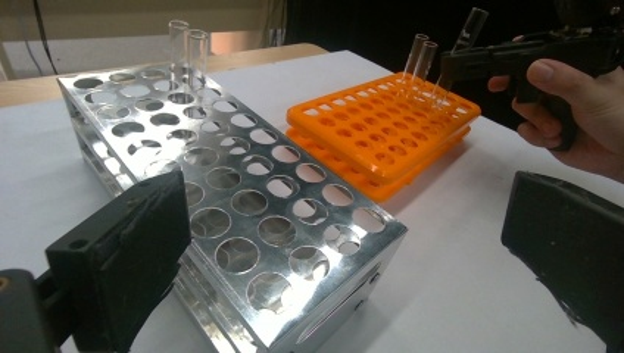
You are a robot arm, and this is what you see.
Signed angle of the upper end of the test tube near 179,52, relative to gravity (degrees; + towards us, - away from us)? 4
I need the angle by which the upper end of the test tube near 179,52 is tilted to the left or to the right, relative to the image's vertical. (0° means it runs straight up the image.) 1° right
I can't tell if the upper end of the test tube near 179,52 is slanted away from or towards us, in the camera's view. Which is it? towards
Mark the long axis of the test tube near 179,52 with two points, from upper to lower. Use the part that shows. 179,20 and 178,81
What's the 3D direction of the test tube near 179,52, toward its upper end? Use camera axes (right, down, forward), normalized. (0.28, -0.71, -0.64)
